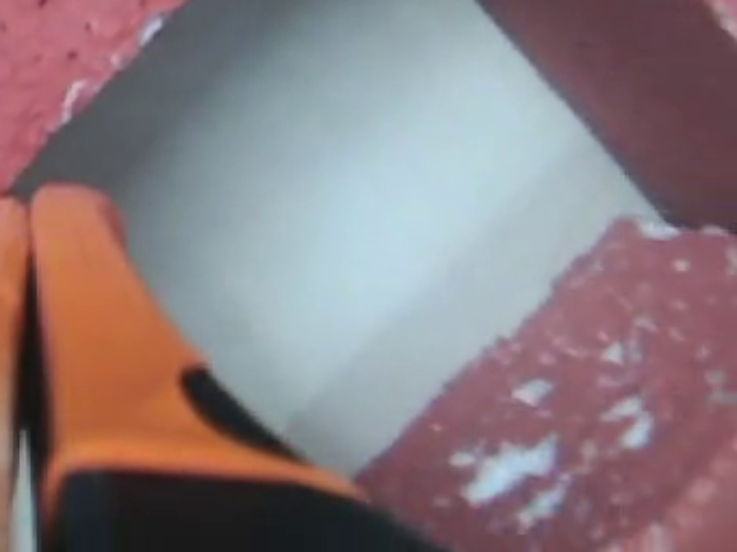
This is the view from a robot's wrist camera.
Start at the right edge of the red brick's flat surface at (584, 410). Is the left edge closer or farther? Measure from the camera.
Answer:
farther
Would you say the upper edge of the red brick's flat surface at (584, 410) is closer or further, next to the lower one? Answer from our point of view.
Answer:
further
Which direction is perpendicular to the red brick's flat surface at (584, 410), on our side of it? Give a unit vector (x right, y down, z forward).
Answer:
(-0.55, -0.69, -0.47)
